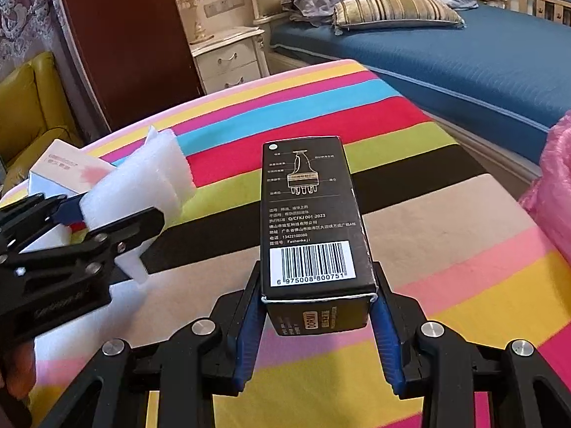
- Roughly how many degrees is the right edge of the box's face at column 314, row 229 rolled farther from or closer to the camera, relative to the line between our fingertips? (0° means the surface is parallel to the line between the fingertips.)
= 4 degrees closer
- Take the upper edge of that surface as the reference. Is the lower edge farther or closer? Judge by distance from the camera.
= closer
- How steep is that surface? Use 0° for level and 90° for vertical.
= 8 degrees
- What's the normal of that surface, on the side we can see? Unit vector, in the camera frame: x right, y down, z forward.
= x=-0.14, y=-0.64, z=-0.76
